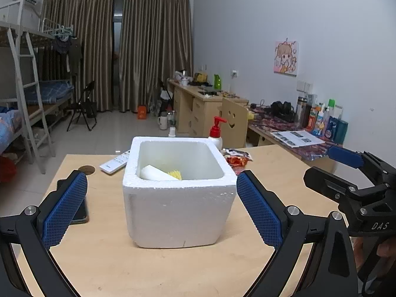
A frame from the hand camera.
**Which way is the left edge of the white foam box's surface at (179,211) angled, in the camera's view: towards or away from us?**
Towards

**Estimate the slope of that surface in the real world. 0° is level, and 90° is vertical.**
89°

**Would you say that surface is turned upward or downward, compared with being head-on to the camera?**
Down

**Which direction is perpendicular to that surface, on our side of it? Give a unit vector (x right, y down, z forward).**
[0.23, 0.44, -0.87]

